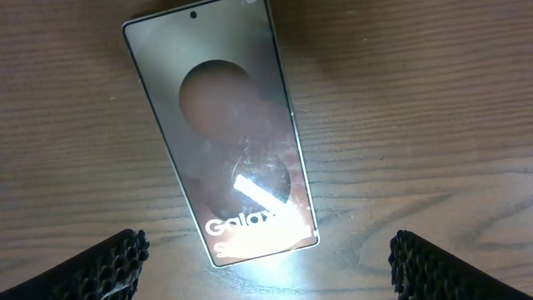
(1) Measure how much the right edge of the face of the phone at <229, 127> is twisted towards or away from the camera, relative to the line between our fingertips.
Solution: 4° away.
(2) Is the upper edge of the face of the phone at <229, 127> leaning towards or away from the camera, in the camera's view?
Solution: Towards.
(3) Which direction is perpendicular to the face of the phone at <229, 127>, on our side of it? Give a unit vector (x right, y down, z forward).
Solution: (0.06, 0.32, -0.94)
